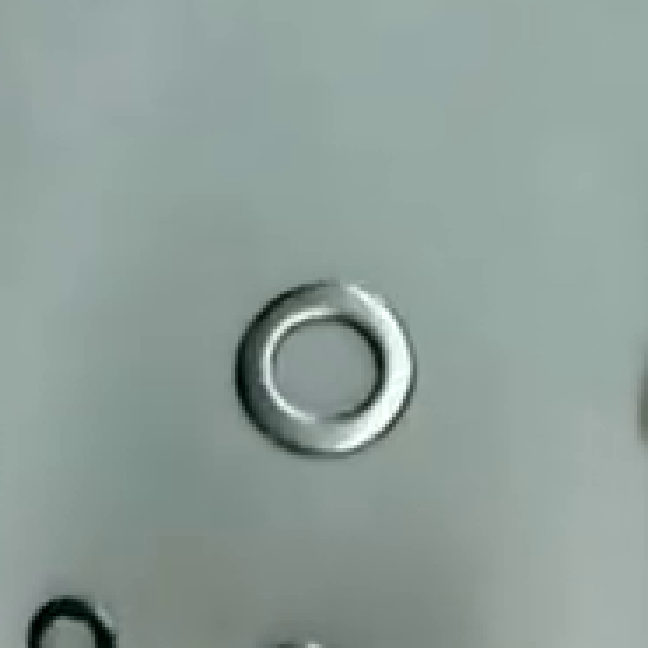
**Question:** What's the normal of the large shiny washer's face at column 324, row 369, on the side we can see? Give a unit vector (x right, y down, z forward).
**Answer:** (-0.01, -0.36, -0.93)

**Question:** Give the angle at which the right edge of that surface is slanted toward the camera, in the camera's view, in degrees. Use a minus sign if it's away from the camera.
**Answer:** 0

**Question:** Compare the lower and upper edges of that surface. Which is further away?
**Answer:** the upper edge

